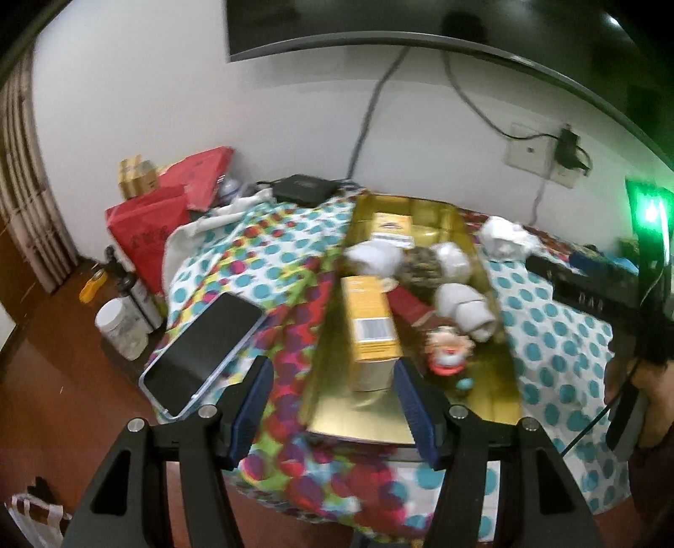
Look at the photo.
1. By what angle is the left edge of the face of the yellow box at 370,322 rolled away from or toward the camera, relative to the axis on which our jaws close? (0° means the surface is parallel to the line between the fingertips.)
Away from the camera by 1°
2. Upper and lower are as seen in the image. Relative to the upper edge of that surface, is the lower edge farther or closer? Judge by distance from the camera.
Closer
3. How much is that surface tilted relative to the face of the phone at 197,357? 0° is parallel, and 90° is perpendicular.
3°
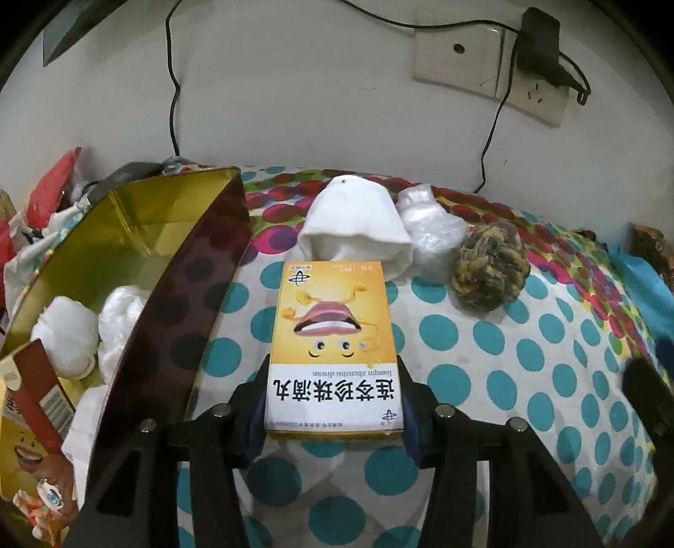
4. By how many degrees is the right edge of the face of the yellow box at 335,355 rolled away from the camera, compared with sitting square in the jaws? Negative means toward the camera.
-1
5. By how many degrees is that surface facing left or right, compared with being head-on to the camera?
0°
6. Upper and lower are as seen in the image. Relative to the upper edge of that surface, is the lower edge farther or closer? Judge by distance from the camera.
Closer
